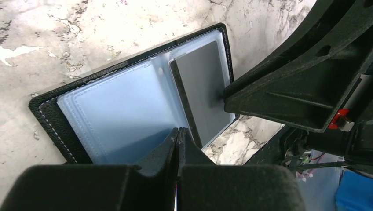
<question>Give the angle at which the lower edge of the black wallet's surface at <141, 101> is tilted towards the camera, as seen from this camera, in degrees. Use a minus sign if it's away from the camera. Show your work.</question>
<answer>Normal (right, down, forward): [0.63, 0.10, -0.77]
Result: -5</answer>
